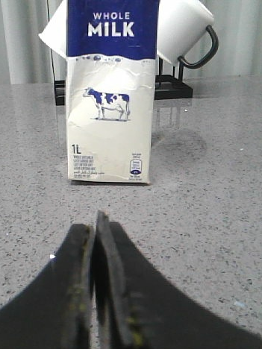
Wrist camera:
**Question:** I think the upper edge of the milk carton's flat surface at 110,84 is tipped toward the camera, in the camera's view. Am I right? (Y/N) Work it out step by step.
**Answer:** Normal (right, down, forward): (-0.04, 0.39, -0.92)
Result: Y

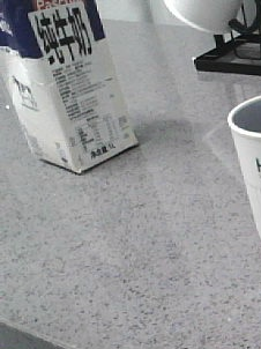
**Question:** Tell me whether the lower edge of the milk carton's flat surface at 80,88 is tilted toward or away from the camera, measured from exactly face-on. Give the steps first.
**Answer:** Normal (right, down, forward): (0.52, 0.27, -0.81)
Result: Away

